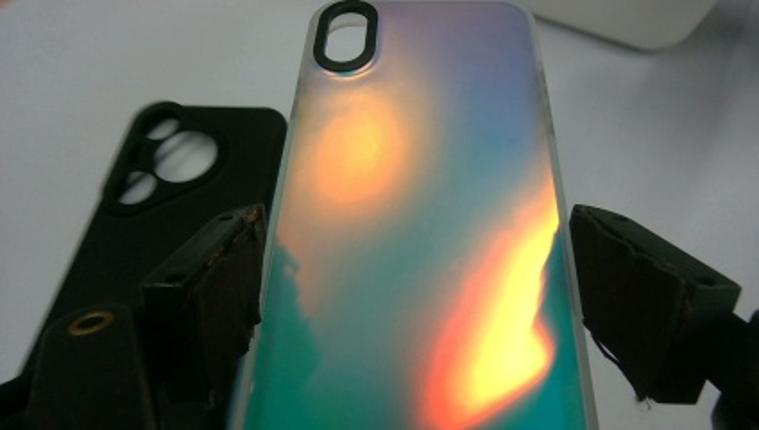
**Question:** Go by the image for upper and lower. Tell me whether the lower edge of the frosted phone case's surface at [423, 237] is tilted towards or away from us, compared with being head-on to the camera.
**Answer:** Towards

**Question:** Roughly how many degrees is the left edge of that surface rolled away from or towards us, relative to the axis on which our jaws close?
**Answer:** 2 deg away

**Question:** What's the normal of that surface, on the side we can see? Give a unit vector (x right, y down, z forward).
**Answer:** x=-0.04, y=-0.36, z=-0.93

